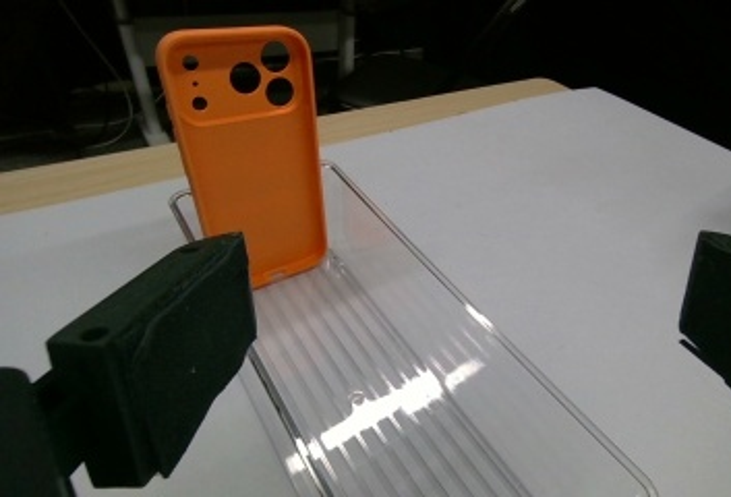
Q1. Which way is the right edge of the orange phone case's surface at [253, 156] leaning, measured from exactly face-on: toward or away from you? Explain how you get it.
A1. Normal (right, down, forward): x=0.49, y=0.47, z=-0.74
Result: Away from me

